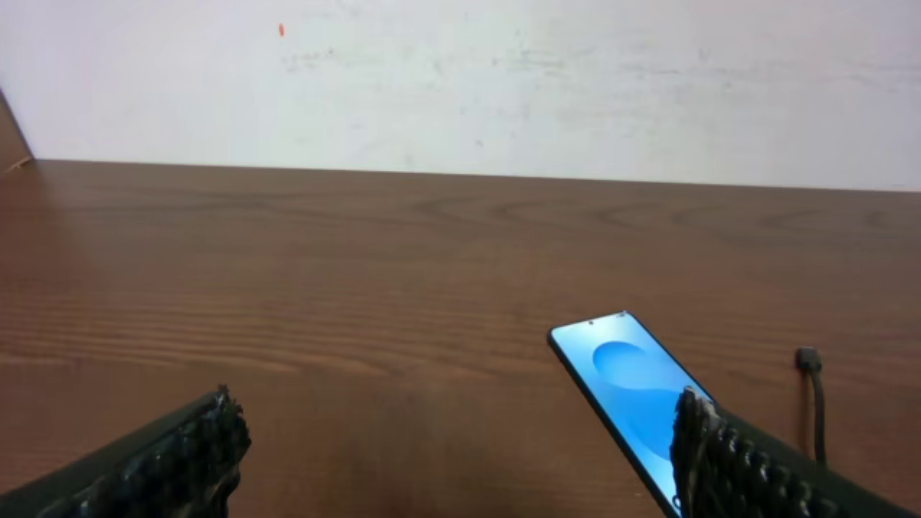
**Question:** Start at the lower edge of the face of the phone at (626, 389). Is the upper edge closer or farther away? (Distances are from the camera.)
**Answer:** Farther away.

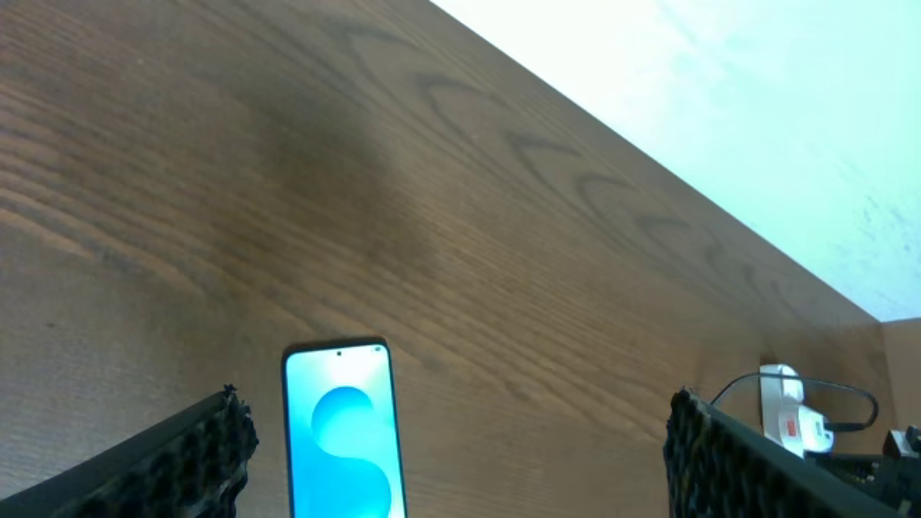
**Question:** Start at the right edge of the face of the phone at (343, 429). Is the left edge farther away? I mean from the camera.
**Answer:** No.

